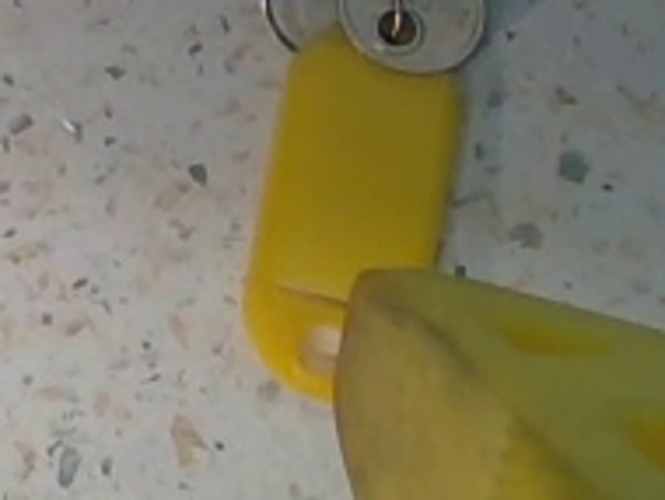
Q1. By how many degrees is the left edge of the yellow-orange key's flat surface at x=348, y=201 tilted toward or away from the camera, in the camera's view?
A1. 6 degrees away from the camera

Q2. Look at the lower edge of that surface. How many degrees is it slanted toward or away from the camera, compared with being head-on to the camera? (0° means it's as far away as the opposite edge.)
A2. 0 degrees

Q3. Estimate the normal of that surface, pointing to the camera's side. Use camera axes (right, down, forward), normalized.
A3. x=-0.12, y=0.03, z=-0.99

